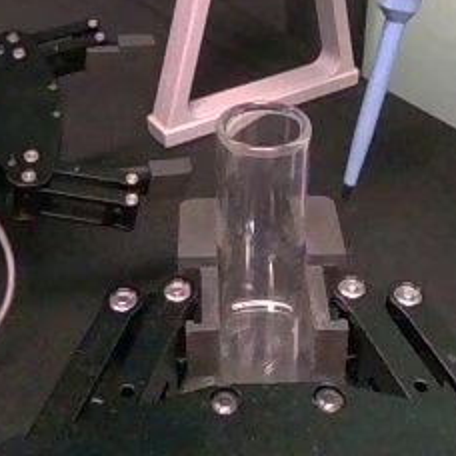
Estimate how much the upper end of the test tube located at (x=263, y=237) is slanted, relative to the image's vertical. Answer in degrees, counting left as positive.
3
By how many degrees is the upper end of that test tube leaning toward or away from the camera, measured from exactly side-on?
toward the camera by 24 degrees
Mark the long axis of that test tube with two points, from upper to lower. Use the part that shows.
(x=256, y=104) and (x=271, y=383)
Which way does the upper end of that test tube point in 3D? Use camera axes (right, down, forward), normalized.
[-0.05, -0.92, -0.39]
